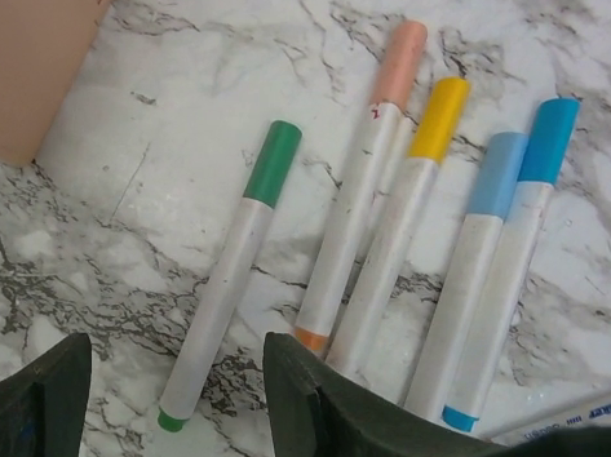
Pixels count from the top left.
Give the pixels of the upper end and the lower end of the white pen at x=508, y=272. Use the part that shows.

x=562, y=98 and x=458, y=429

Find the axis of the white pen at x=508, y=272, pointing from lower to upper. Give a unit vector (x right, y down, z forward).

x=0.28, y=-0.95, z=0.12

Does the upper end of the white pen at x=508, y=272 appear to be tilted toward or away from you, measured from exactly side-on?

Away from me.

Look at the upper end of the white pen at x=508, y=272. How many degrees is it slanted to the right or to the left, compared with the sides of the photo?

18 degrees to the right.

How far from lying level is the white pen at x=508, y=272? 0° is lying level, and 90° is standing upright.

2 degrees.

